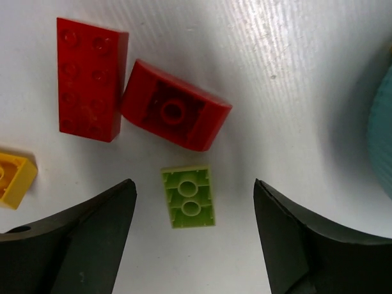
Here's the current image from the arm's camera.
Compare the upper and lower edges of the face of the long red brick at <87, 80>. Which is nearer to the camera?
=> upper
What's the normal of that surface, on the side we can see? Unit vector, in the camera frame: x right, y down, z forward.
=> [-0.06, 0.40, -0.92]
